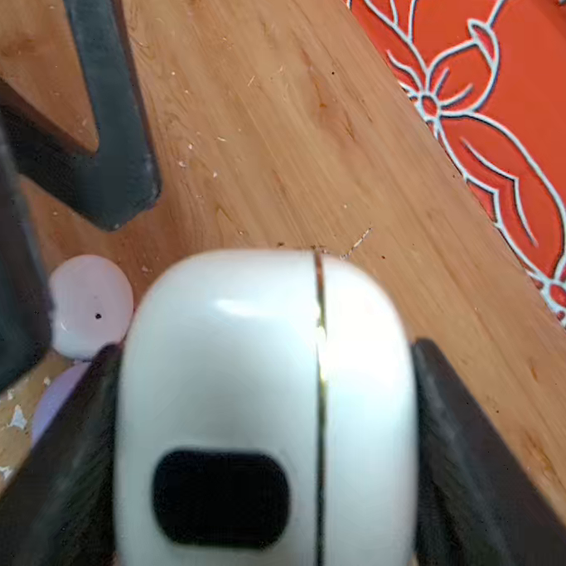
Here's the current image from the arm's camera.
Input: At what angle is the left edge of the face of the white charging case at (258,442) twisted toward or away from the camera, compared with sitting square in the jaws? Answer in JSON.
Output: {"direction": "away", "degrees": 1}
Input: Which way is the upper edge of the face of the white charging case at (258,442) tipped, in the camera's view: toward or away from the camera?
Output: Toward
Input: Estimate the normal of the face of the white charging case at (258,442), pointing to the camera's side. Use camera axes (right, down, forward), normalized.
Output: (0.02, 0.26, -0.97)
